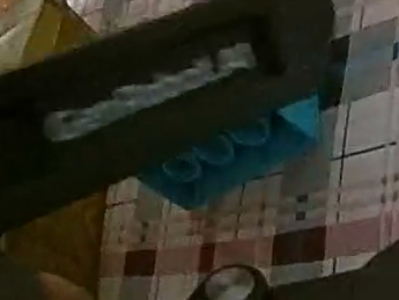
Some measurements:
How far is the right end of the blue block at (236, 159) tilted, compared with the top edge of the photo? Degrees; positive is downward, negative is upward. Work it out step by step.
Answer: Ends: right (326, 118); left (148, 199)
Result: -24
